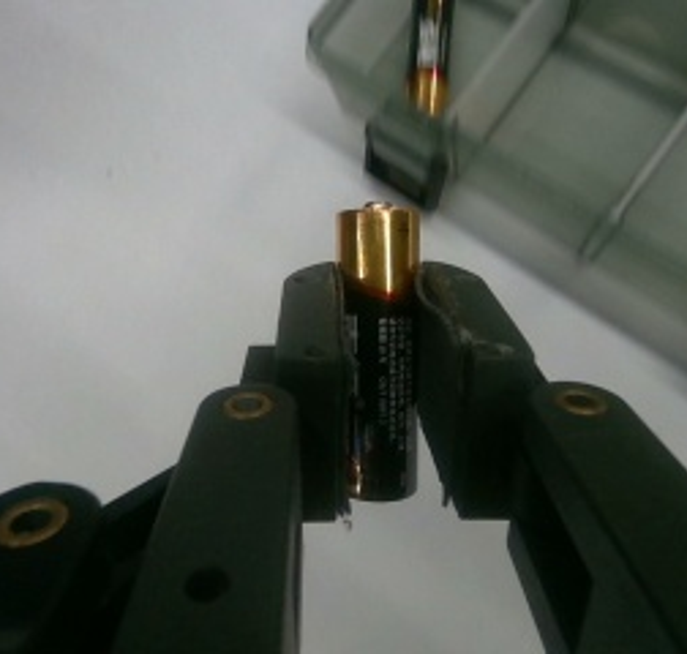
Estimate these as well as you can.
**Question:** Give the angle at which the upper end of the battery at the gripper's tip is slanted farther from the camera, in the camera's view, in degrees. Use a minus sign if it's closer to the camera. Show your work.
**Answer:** Ends: upper (381, 202); lower (385, 500)
Axis, lower to upper (right, down, forward): [-0.02, -0.99, -0.12]
Result: -10

